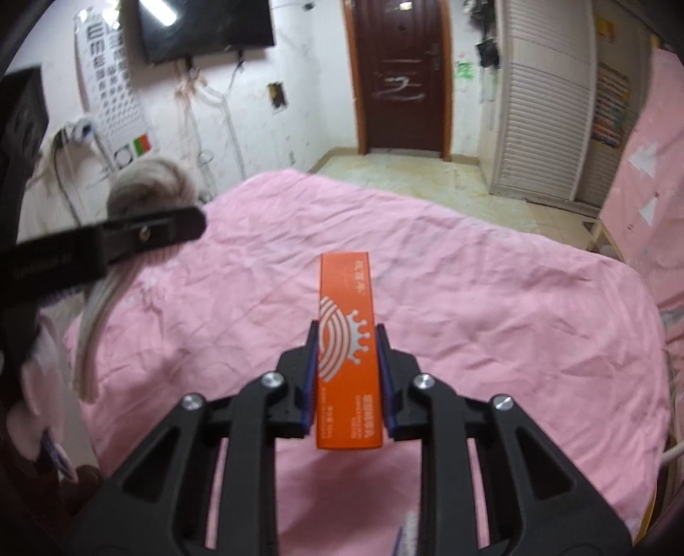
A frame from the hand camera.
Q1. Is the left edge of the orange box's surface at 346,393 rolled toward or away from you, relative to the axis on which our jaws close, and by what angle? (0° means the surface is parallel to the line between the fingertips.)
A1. 0 deg

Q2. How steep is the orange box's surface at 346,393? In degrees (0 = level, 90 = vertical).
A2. 14 deg

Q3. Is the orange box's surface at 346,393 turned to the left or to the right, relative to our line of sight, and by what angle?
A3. 0 deg

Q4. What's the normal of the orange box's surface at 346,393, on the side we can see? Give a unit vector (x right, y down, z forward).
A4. [-0.02, -0.52, -0.85]

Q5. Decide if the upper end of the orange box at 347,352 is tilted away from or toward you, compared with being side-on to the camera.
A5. away

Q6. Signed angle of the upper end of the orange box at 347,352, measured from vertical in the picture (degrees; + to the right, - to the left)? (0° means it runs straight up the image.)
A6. -2

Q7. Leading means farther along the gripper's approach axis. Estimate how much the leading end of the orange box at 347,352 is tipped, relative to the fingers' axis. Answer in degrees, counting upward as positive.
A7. 38

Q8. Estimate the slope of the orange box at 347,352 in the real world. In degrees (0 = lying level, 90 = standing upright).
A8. 9 deg

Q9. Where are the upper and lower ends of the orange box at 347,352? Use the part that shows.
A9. 344,251 and 350,450

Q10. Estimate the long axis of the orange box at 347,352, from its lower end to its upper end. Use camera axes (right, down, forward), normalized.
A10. [-0.02, -0.82, 0.58]

